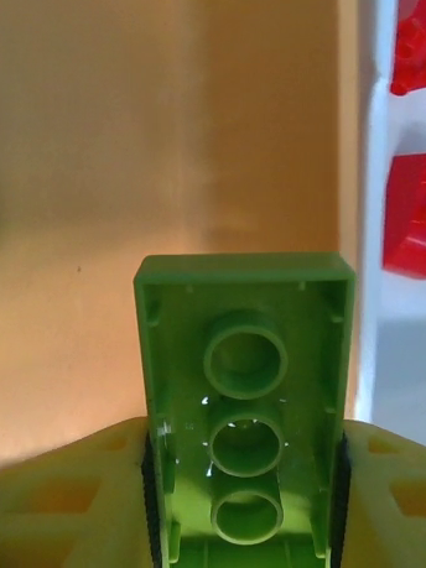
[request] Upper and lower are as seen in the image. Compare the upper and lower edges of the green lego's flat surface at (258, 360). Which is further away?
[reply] The lower edge
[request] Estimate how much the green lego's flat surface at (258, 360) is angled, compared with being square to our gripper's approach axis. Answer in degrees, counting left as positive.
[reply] -2
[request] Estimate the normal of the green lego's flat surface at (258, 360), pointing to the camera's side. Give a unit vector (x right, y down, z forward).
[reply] [-0.05, 0.36, -0.93]
